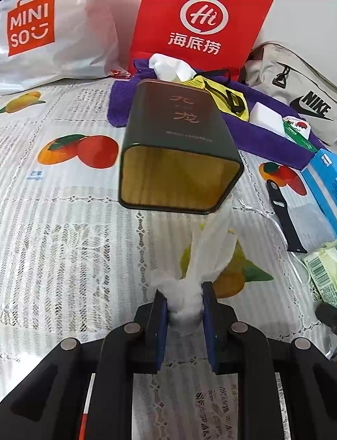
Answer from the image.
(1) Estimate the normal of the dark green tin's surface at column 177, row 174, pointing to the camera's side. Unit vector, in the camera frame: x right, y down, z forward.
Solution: x=0.05, y=0.84, z=-0.53
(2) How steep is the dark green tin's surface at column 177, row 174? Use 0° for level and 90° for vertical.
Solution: 89 deg.
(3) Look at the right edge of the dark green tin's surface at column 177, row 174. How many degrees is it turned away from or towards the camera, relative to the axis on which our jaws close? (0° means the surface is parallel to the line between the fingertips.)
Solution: Away from the camera by 5 deg.
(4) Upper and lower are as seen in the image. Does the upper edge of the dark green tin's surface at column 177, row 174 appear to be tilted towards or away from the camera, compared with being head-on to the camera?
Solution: Towards the camera.
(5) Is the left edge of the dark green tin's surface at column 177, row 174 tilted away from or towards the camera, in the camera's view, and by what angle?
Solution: Towards the camera by 5 deg.
